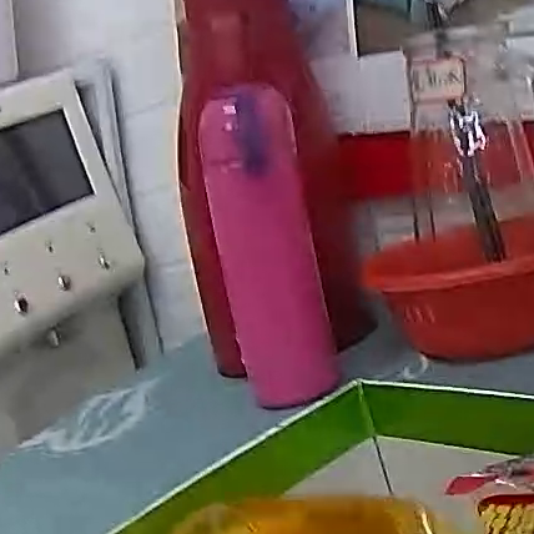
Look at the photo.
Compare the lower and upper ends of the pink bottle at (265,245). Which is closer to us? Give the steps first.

Ends: upper (238,86); lower (303,403)
Axis, lower to upper (right, down, forward): x=-0.24, y=-0.95, z=-0.18
Result: The upper end

